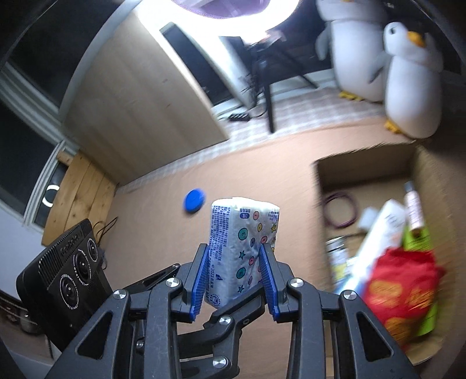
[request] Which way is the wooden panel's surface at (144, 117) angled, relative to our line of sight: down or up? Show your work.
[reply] Normal (right, down, forward): [-0.18, 0.76, -0.62]
Result: down
